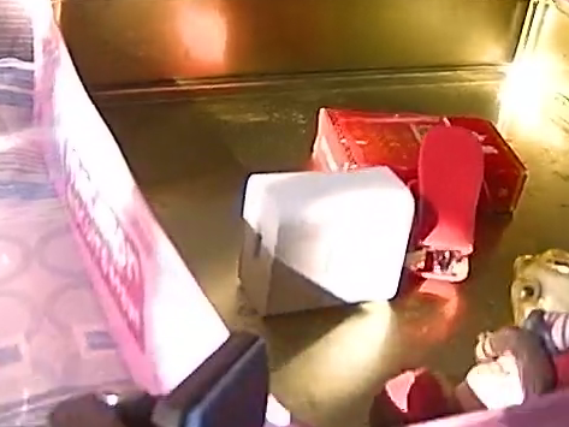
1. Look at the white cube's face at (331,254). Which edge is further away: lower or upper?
Lower
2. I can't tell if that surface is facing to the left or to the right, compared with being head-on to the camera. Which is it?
Right
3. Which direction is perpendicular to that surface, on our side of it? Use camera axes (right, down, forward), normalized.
x=0.36, y=0.40, z=-0.84
